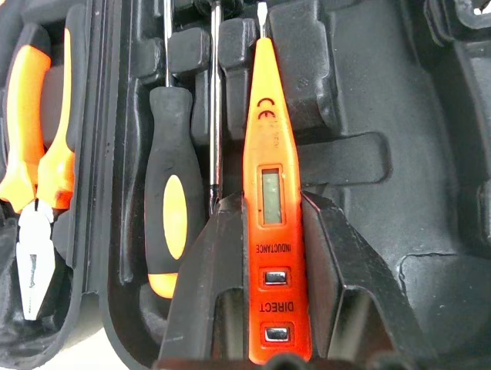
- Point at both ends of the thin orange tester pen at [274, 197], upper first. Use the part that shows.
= [264, 37] and [283, 364]
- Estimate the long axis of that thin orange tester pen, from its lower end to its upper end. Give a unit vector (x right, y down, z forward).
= [-0.03, -0.96, 0.29]
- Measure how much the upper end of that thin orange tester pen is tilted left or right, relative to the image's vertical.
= Left by 3°.
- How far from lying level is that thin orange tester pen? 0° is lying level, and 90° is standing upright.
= 5°.
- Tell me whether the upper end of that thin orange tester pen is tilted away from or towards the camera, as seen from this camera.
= Away from the camera.
